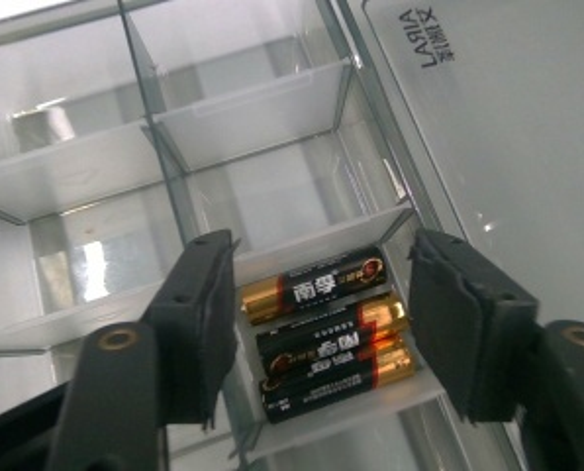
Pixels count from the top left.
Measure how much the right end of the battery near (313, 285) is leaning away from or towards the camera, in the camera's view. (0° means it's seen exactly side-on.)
Away from the camera by 6°
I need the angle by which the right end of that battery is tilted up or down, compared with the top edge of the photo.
Up by 18°
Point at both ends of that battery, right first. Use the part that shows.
(384, 261) and (242, 308)
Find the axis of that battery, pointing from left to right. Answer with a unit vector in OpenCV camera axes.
x=0.95, y=-0.30, z=0.09
